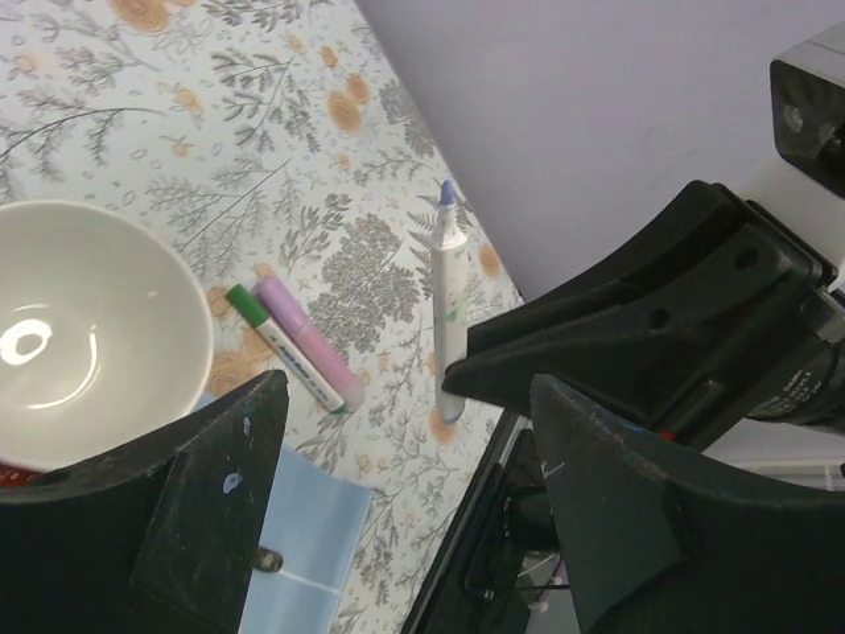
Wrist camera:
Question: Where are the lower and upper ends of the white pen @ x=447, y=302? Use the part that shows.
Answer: x=443, y=423 and x=452, y=180

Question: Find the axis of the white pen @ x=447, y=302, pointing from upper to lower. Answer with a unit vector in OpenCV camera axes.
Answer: (0.00, 0.79, 0.61)

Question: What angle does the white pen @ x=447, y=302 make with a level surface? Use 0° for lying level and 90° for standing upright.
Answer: 34°

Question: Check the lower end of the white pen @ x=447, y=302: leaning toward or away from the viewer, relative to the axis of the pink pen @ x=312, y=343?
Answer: away

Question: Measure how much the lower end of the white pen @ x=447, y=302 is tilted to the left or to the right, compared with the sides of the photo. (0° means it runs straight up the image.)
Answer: left by 2°

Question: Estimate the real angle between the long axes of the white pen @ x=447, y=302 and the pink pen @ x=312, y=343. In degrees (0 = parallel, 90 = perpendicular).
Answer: 32°

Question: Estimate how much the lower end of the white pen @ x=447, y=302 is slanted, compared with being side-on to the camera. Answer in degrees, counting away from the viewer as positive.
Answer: 39

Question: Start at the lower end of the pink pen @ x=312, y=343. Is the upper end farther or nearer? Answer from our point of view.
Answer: nearer

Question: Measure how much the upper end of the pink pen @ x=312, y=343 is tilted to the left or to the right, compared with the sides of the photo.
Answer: left by 39°

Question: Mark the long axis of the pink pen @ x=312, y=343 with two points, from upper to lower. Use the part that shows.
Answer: x=261, y=279 and x=361, y=404

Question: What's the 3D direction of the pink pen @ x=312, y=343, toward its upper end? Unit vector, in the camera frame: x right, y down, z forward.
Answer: (-0.51, -0.76, -0.41)

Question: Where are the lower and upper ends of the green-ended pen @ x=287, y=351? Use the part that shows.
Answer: x=341, y=413 and x=232, y=287

